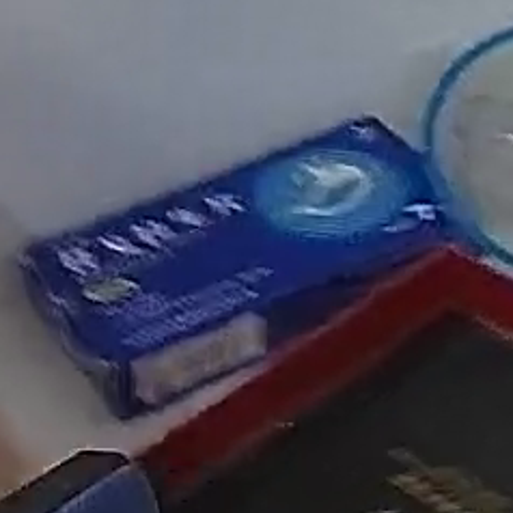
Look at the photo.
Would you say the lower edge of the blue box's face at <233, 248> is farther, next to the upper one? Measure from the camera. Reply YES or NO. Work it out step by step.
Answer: Normal (right, down, forward): (-0.09, -0.76, -0.65)
Result: NO
